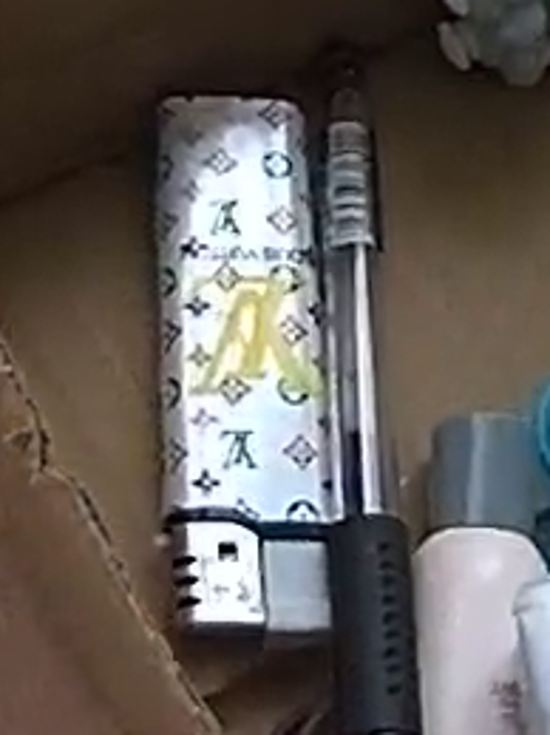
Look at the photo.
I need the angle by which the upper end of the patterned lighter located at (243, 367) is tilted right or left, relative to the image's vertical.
left by 2°
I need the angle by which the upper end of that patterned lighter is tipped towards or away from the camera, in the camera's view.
away from the camera by 25°
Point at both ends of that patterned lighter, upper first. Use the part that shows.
(234, 96) and (255, 636)
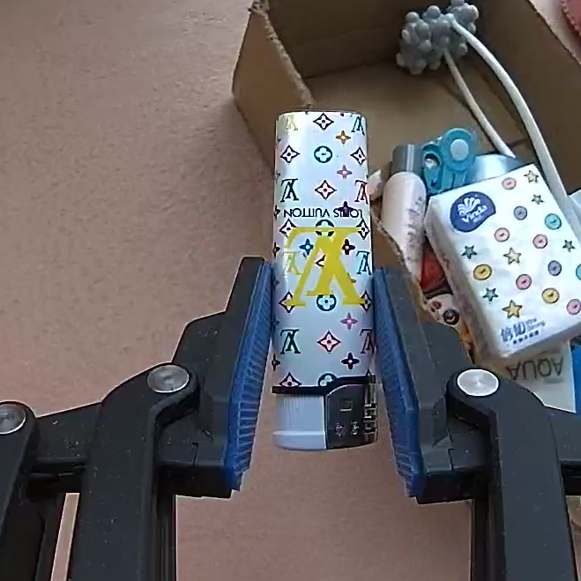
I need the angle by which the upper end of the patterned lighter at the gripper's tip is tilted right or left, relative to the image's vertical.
left by 3°
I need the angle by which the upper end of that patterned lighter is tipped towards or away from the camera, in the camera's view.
away from the camera by 7°
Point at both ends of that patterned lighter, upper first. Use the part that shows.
(315, 111) and (330, 449)
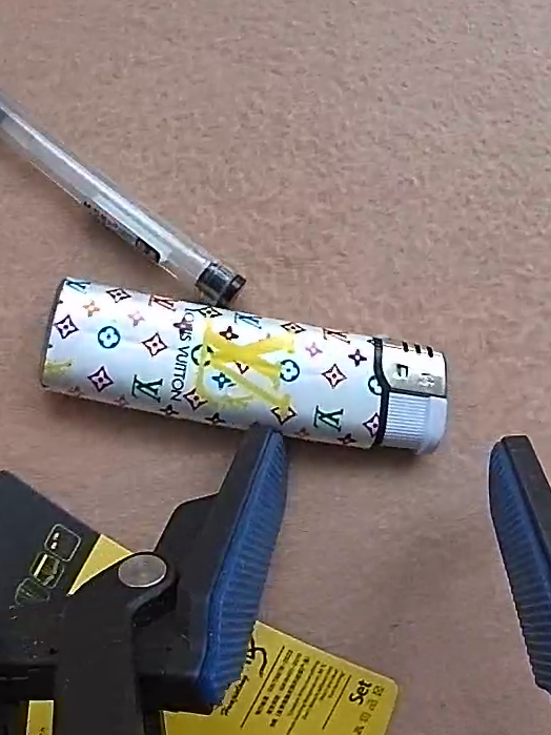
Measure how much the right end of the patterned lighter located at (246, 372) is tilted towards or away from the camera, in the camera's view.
away from the camera by 3°
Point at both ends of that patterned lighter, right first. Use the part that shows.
(448, 407) and (47, 329)
